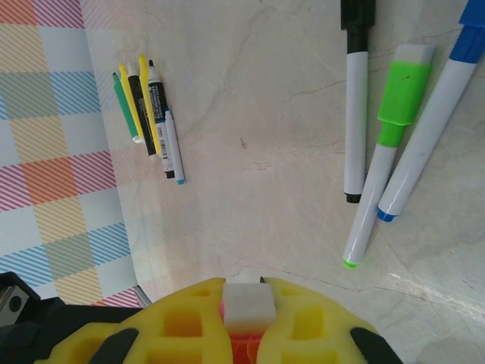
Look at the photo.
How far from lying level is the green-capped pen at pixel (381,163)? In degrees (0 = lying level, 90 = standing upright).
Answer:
2 degrees.
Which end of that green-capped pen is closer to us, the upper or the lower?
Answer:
Upper.
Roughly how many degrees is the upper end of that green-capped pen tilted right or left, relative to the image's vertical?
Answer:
17 degrees right.
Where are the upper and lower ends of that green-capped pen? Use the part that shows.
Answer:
(418,44) and (348,268)
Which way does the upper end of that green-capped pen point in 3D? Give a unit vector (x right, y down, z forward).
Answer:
[0.05, -0.87, -0.49]
